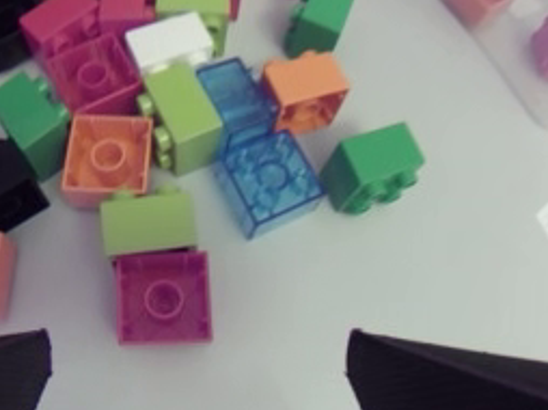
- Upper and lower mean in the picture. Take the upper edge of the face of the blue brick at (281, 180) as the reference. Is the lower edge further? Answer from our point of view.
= no
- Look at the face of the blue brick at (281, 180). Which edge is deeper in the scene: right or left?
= right
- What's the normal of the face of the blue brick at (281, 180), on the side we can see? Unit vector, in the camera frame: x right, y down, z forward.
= (0.16, -0.33, -0.93)
